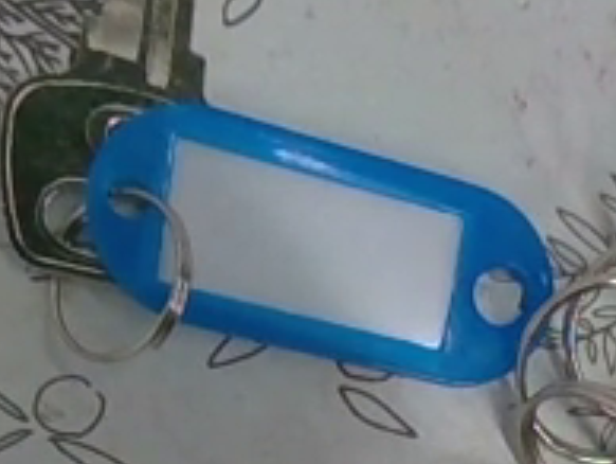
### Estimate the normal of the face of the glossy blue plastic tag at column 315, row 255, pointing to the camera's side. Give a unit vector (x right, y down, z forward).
x=0.03, y=-0.16, z=-0.99

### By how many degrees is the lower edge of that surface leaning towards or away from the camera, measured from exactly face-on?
towards by 8 deg

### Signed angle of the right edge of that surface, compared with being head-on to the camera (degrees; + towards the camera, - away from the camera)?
-2

